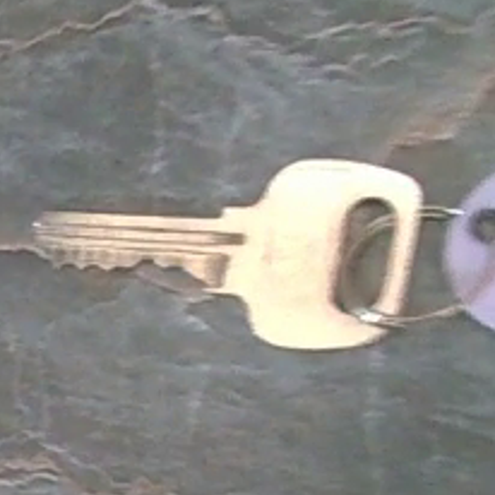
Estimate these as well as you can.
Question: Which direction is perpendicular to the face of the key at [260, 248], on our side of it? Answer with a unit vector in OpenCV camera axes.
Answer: x=-0.17, y=-0.19, z=-0.97

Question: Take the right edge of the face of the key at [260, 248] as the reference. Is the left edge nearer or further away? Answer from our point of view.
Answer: Further away

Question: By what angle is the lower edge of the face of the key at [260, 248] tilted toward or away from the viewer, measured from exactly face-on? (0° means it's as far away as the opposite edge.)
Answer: Toward the viewer by 11°

